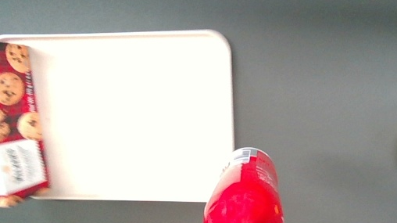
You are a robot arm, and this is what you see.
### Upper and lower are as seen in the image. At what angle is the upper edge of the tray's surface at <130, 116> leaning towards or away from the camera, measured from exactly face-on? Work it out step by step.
Normal (right, down, forward): x=-0.22, y=0.09, z=-0.97
Result: 7 degrees towards

